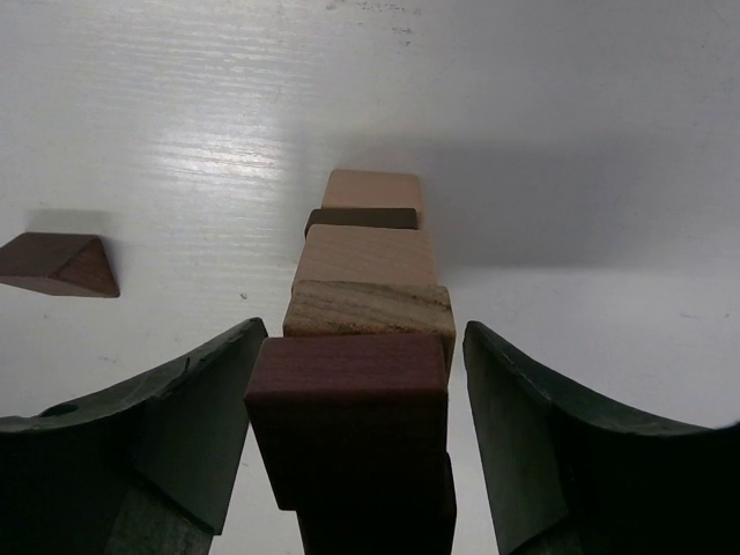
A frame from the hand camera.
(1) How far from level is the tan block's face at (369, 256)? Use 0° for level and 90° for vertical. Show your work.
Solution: Normal (right, down, forward): [-0.01, -0.86, -0.51]
Up: [-0.03, 0.54, -0.84]
Result: 87°
